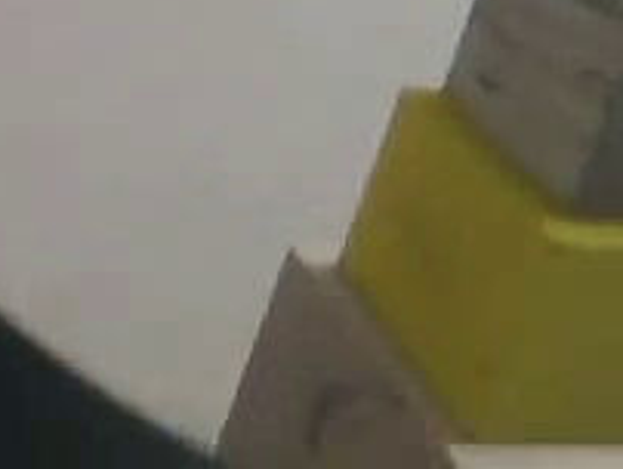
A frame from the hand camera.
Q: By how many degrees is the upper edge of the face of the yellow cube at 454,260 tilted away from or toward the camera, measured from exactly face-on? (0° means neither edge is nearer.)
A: 2 degrees toward the camera.
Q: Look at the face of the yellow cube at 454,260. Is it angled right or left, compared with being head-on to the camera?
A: Left.
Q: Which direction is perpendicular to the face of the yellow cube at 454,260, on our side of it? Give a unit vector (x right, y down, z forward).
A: (-0.83, 0.01, -0.55)
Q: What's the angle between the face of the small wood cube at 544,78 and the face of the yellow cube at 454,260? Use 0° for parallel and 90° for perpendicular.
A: 0 degrees.
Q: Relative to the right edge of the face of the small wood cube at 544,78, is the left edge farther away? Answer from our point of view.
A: Yes.
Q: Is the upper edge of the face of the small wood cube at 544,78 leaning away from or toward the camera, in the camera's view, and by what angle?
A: 2 degrees away from the camera.
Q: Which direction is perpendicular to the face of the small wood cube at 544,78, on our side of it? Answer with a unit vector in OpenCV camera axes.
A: (-0.83, 0.00, -0.55)
